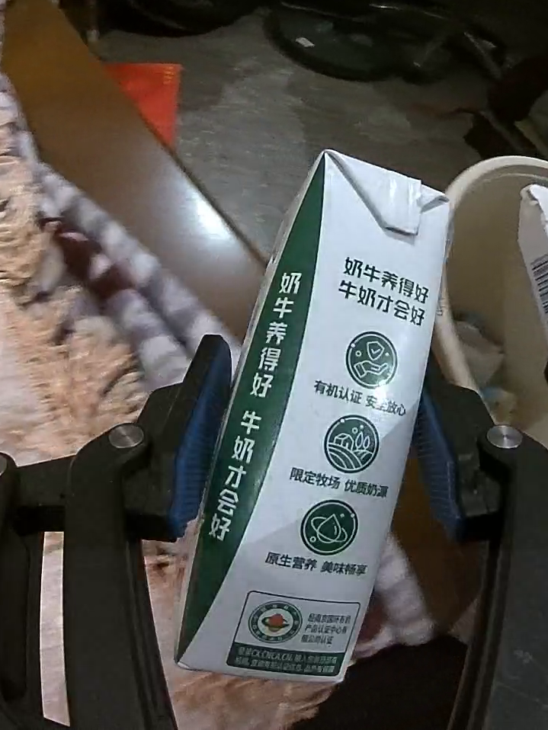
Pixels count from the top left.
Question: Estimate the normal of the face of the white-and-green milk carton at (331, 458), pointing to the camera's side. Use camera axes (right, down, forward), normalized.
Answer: (0.22, -0.05, -0.97)

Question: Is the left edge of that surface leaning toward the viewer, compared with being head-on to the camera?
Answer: Yep.

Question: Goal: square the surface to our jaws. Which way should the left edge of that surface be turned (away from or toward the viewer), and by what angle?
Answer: Turn it away from the viewer by 17°.

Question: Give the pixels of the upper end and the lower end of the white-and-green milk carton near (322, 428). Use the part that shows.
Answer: (375, 159) and (260, 687)

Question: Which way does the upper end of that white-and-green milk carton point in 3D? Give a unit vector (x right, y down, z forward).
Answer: (0.23, -0.97, 0.11)

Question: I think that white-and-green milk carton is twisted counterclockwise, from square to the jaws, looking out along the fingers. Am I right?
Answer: Nope.

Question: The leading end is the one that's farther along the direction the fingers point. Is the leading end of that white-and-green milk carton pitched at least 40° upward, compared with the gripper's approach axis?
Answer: Yep.

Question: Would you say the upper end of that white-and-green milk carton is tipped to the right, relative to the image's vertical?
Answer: Yep.

